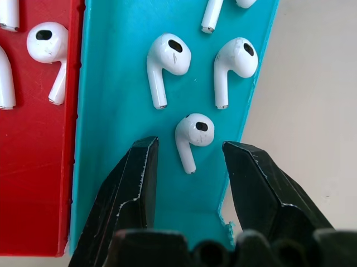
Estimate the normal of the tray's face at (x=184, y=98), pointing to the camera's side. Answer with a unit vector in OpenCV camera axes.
x=0.15, y=0.24, z=-0.96
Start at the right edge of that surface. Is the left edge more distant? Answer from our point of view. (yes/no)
No
